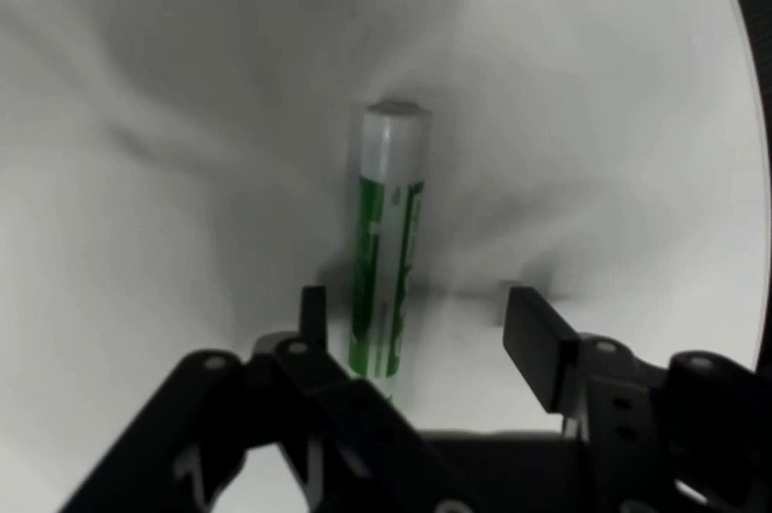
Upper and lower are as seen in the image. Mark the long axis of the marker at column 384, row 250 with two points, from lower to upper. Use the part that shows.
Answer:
column 371, row 397 and column 398, row 101
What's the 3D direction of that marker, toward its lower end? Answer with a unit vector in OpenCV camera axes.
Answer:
x=-0.08, y=0.90, z=0.43
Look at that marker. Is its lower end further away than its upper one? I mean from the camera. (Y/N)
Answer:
Y
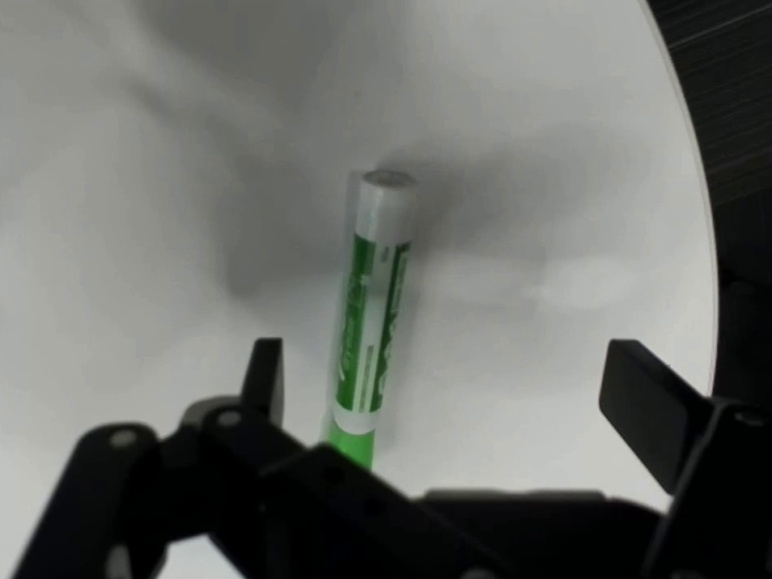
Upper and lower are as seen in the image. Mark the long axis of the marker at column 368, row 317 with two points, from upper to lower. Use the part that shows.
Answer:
column 390, row 170 and column 346, row 465
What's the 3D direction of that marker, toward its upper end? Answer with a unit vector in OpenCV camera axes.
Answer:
x=0.15, y=-0.95, z=-0.28
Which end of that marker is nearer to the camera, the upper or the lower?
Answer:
Upper.
